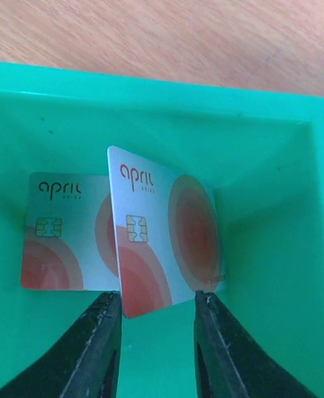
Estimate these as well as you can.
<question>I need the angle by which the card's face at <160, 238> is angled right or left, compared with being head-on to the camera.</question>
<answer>60 degrees right</answer>
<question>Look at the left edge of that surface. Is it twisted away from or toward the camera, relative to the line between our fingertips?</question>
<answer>toward</answer>
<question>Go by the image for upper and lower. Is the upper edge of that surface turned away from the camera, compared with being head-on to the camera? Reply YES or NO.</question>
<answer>YES</answer>
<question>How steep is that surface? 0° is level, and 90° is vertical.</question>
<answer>48 degrees</answer>
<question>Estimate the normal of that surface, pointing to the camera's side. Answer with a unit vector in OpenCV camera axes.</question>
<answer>(0.85, -0.25, -0.47)</answer>
